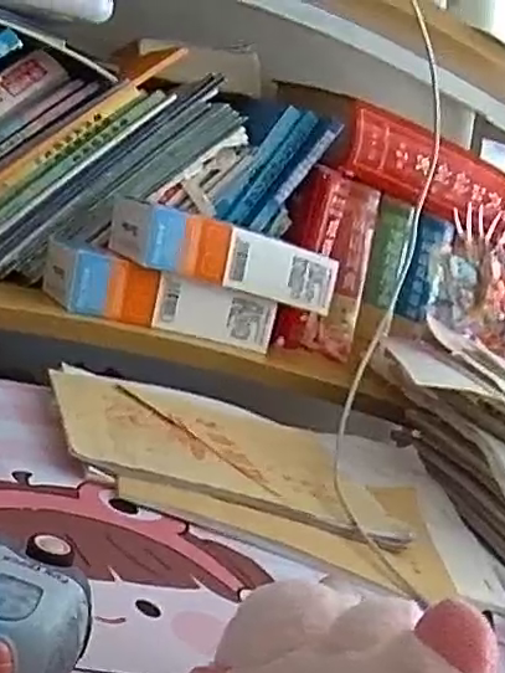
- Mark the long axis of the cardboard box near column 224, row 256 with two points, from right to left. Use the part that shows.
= column 334, row 294 and column 112, row 226
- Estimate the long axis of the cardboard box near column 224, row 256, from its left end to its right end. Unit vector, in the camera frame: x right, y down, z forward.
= [0.80, 0.18, 0.57]
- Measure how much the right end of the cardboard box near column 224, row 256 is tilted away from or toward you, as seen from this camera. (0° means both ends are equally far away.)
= away from me by 33 degrees
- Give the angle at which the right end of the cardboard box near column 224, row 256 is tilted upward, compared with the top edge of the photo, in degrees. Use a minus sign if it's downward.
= -17
